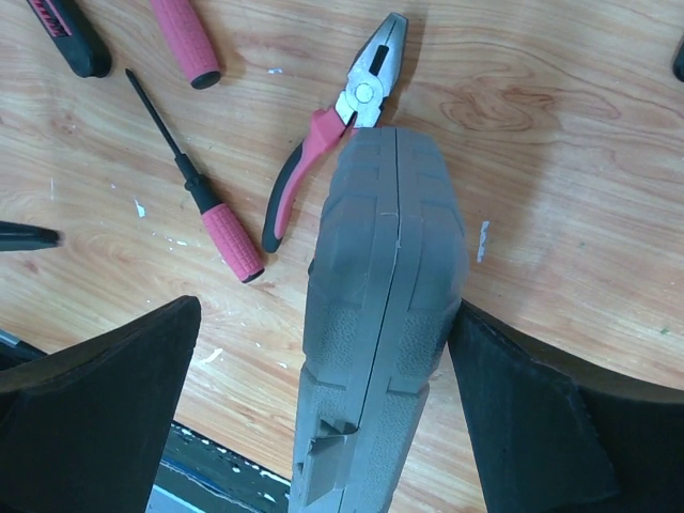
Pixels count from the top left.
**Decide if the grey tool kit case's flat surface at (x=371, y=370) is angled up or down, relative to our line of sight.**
down

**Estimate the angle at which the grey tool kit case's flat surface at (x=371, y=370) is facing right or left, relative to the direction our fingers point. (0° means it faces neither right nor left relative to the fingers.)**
left by 1°

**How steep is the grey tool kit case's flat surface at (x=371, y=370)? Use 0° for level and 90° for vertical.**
19°

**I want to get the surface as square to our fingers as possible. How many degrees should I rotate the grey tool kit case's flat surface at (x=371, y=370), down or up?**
turn it down by 27°

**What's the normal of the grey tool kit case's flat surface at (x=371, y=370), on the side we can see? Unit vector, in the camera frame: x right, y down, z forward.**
(-0.01, 0.40, -0.92)

